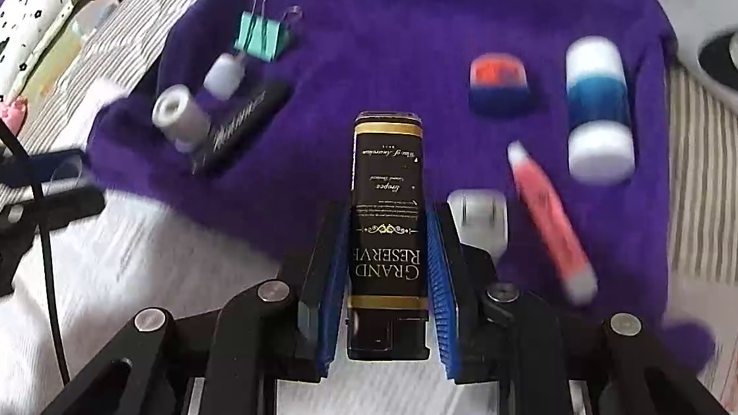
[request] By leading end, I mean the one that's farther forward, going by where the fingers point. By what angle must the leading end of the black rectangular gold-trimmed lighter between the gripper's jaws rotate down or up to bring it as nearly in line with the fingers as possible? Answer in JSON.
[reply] {"turn": "down", "degrees": 48}
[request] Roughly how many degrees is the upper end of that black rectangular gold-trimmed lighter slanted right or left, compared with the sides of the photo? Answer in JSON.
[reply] {"direction": "right", "degrees": 1}
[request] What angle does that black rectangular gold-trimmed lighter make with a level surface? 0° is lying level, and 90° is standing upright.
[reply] 8 degrees
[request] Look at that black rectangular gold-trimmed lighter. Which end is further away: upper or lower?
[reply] upper
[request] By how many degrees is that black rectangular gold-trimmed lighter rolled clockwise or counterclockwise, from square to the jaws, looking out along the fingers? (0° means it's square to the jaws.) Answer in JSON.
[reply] {"direction": "clockwise", "degrees": 1}
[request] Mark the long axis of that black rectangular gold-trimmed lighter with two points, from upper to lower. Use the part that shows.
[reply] x=388, y=112 and x=384, y=359
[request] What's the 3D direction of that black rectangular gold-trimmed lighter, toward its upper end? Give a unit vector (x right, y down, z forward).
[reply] [0.03, -0.97, 0.24]
